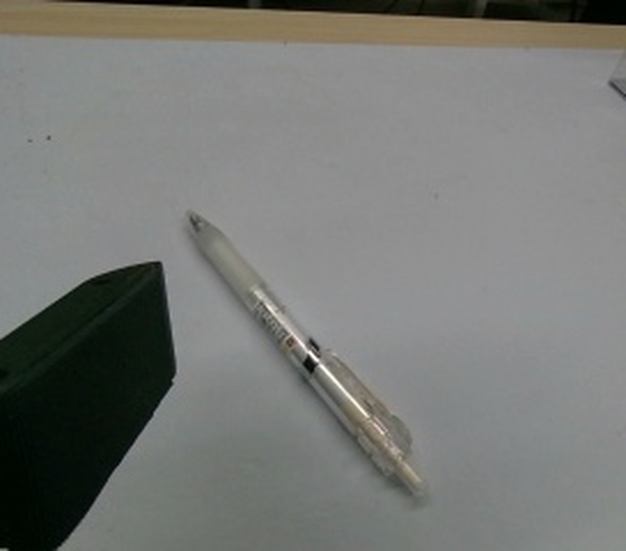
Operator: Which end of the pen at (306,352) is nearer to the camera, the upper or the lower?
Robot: Lower
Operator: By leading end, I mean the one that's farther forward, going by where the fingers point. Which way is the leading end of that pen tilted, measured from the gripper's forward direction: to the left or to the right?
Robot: Left
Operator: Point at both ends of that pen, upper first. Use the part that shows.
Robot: (185,215) and (429,490)
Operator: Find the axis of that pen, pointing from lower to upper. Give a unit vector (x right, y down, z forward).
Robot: x=-0.61, y=-0.63, z=0.47
